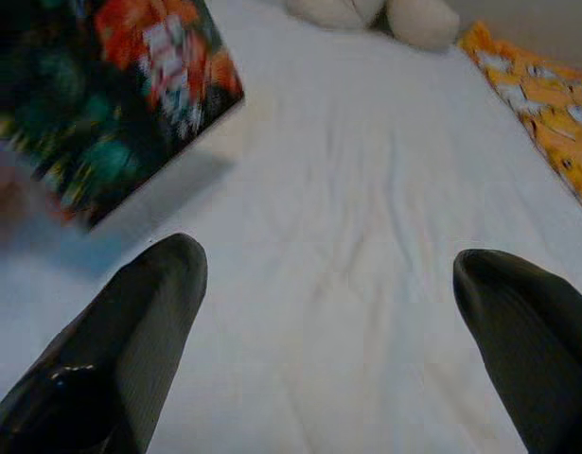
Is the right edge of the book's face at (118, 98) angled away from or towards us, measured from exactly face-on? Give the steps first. Normal (right, down, forward): [0.76, 0.12, -0.64]
Result: Away.
